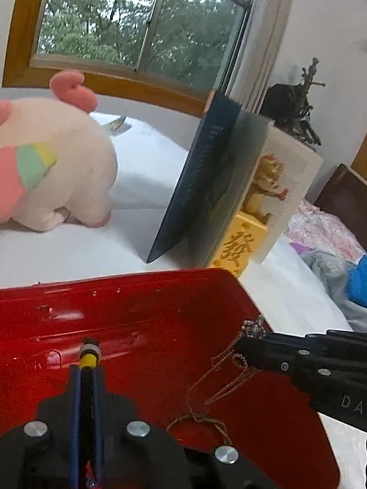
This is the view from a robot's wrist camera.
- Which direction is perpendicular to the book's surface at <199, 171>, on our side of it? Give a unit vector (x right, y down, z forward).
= x=0.76, y=0.57, z=-0.31
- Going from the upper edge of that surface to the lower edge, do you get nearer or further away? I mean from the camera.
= further away
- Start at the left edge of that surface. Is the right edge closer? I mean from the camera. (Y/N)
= N
